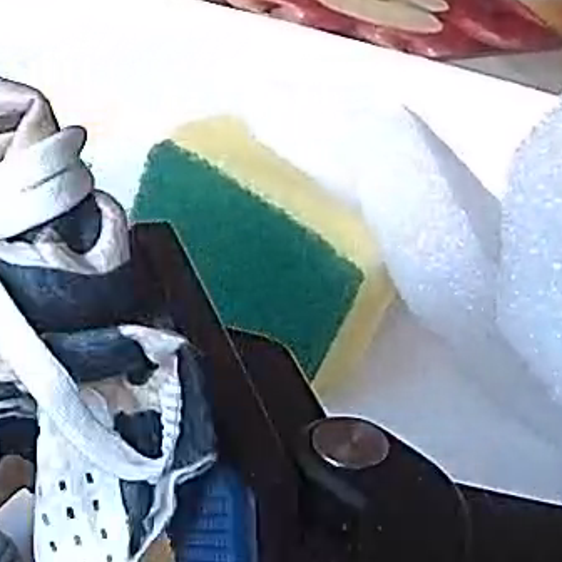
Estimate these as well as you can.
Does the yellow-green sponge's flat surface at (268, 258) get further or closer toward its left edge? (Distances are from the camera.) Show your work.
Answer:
Normal (right, down, forward): x=-0.57, y=0.27, z=-0.77
Result: further
